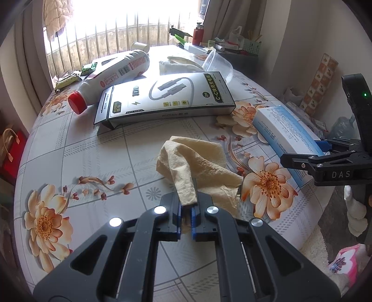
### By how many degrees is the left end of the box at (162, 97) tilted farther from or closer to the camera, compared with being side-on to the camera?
closer to the camera by 8°

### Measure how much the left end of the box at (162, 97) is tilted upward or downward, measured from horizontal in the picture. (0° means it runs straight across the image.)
downward by 9°

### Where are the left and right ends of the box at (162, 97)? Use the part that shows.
(92, 113) and (234, 91)

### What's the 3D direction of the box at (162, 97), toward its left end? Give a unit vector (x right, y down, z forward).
(-0.96, 0.20, -0.20)

